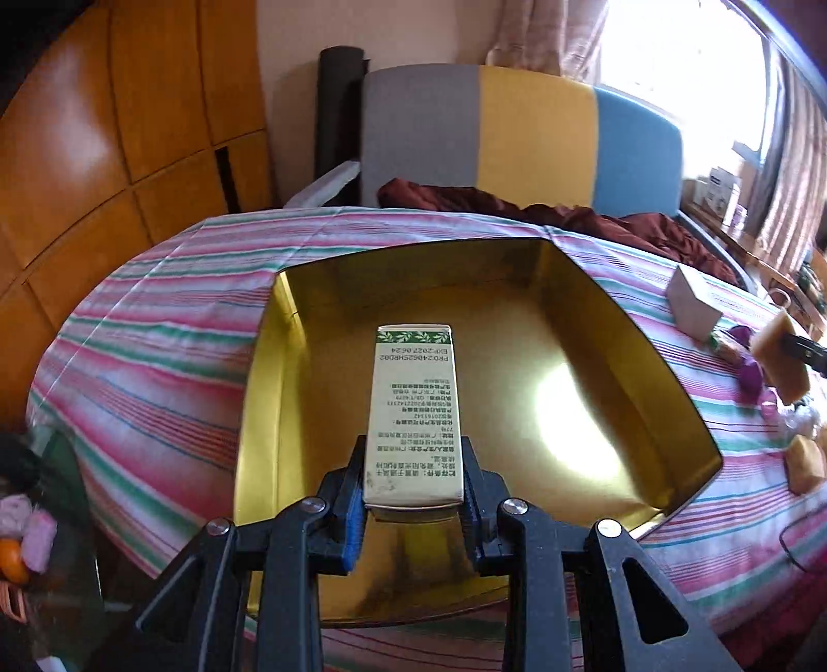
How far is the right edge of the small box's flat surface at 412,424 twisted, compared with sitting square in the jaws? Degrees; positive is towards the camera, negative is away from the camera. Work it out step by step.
Normal (right, down, forward): x=-0.03, y=-0.64, z=-0.77
Line between the fingertips: x=1.00, y=0.01, z=0.02
Result: 3
